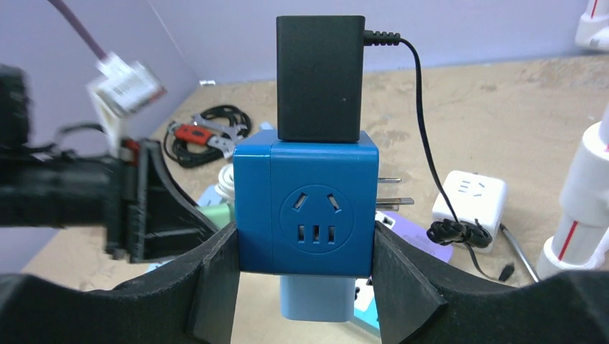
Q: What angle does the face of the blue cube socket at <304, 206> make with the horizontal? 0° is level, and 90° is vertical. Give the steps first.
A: Normal (right, down, forward): (-0.10, 0.15, -0.98)
Up: (-0.33, -0.67, -0.67)
Result: 54°.
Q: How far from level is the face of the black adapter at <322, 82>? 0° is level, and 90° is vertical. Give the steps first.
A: Normal (right, down, forward): (-0.06, 0.22, -0.97)
Up: (-0.33, -0.67, -0.67)
Result: 58°.
